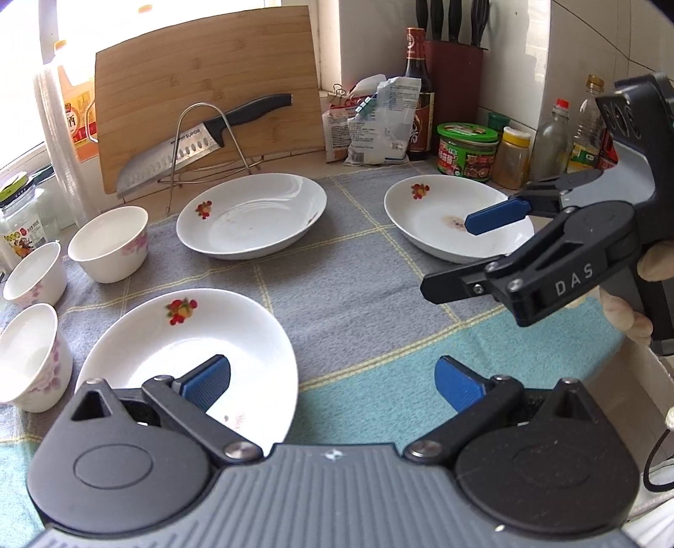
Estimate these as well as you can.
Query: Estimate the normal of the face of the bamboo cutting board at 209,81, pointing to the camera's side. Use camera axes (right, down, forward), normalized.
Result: (0.25, 0.31, -0.92)
